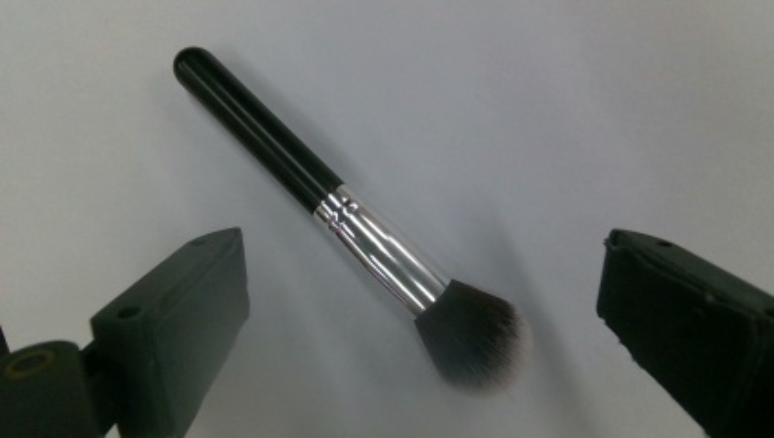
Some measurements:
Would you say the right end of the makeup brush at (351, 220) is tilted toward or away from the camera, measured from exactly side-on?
toward the camera
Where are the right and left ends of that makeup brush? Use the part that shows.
(511, 377) and (180, 52)
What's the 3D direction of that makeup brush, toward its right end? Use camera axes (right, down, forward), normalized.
x=0.71, y=0.69, z=-0.10
